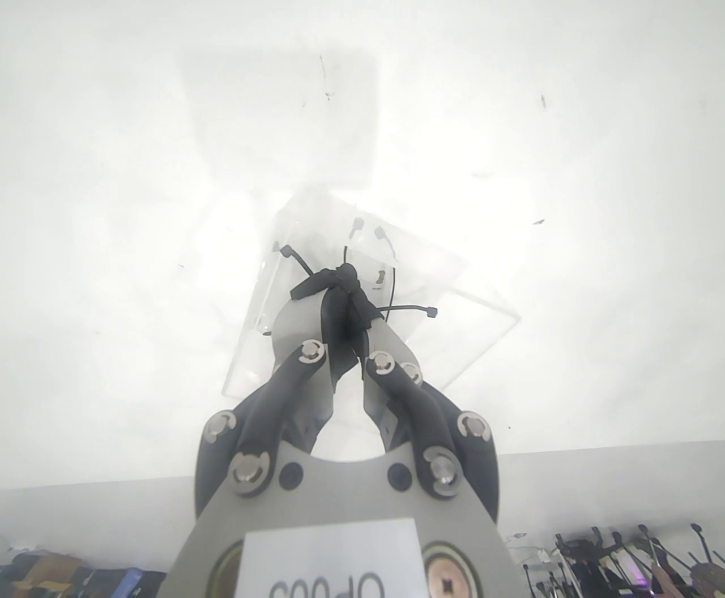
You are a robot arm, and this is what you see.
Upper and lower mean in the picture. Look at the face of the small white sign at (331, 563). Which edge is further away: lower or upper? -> The upper edge.
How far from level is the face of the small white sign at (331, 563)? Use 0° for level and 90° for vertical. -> 85°.
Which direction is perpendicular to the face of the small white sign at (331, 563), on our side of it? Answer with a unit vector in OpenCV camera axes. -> [0.03, -0.87, -0.49]
